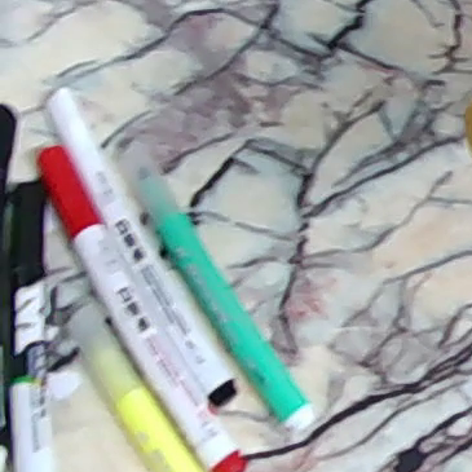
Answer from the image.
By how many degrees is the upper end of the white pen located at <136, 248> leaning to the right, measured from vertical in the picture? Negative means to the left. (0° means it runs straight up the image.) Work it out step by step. Ends: upper <57, 89>; lower <231, 399>
Result: -29
